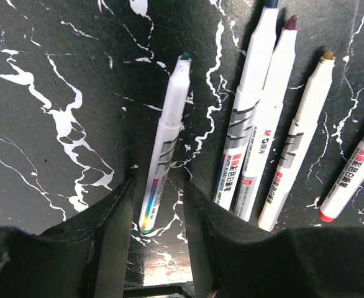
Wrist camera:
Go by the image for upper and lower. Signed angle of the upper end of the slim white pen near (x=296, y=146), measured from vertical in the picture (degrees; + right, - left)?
21
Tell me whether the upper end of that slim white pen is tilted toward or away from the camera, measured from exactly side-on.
toward
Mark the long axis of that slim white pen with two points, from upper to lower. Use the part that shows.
(x=331, y=52) and (x=264, y=229)
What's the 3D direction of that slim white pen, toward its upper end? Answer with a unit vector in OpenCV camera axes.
(-0.03, -0.74, -0.67)
